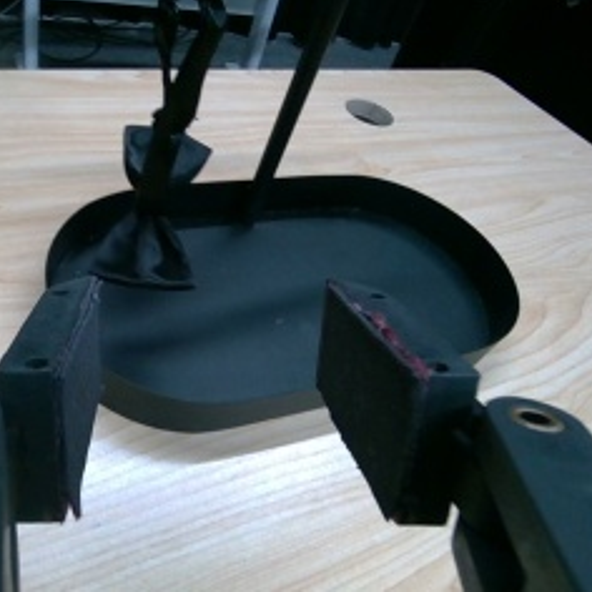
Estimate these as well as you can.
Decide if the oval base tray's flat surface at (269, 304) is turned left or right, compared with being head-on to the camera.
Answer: Right.
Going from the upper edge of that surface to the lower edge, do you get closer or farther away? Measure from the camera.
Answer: Closer.
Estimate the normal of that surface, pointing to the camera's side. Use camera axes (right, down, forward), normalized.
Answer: x=0.35, y=-0.64, z=-0.68
